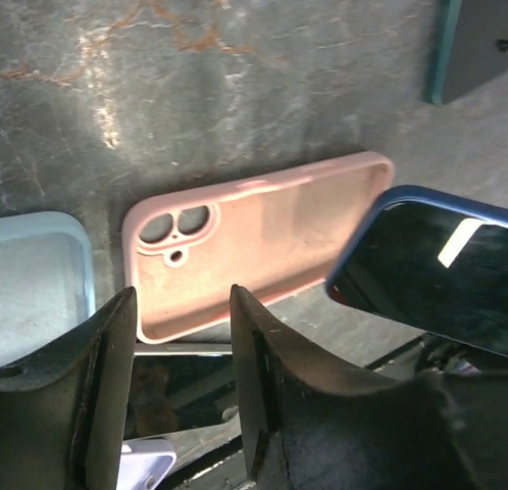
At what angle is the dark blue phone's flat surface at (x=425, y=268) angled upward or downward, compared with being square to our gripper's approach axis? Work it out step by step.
Normal (right, down, forward): x=-0.20, y=0.71, z=-0.68
Fingers: x=-0.11, y=-0.77, z=0.63
Result: Up by 2 deg.

